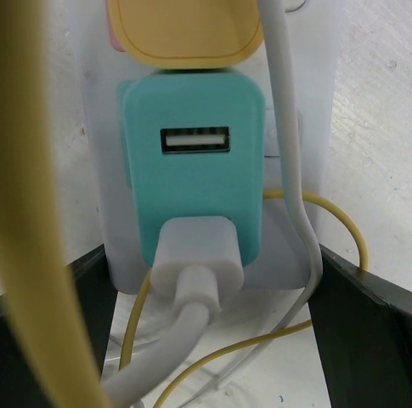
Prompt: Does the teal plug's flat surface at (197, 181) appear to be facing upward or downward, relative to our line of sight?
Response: down

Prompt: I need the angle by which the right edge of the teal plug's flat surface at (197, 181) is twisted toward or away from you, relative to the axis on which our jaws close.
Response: away by 3°

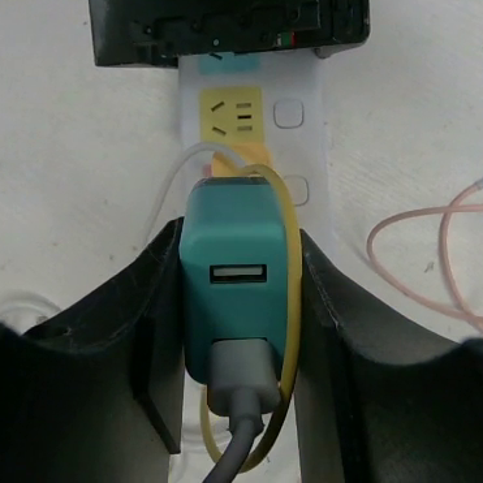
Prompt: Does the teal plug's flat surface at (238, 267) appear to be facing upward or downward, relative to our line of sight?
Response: down

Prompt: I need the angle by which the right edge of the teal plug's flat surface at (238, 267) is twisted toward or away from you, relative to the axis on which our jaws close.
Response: away by 3°

